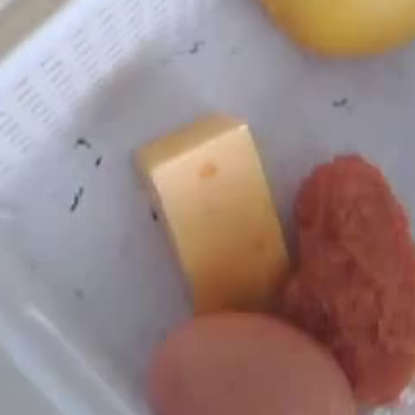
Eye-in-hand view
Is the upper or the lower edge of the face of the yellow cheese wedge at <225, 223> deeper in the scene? Lower.
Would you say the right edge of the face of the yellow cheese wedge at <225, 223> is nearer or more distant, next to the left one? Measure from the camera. More distant.
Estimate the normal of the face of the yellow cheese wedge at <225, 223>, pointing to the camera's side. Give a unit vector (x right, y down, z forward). [0.27, 0.41, -0.87]
